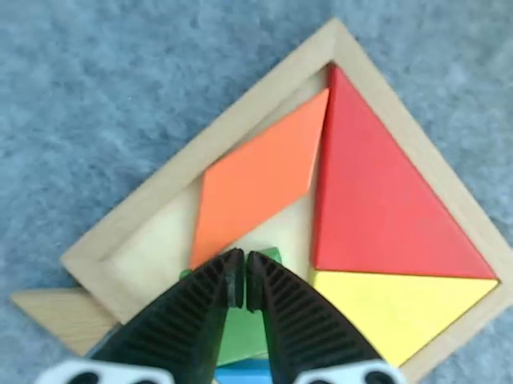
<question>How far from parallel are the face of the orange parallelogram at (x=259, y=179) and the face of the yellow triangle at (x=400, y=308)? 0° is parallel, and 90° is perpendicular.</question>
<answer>2 deg.</answer>
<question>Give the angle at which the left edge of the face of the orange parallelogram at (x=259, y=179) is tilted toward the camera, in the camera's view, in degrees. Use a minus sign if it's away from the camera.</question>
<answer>4</answer>
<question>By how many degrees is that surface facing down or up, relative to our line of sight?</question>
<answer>5 deg down.</answer>
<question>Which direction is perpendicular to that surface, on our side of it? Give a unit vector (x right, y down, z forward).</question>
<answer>(0.06, 0.12, -0.99)</answer>
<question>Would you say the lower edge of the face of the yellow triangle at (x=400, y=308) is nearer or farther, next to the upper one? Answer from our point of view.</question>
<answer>Farther.</answer>
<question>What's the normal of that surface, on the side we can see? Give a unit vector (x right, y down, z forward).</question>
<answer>(0.04, 0.15, -0.99)</answer>
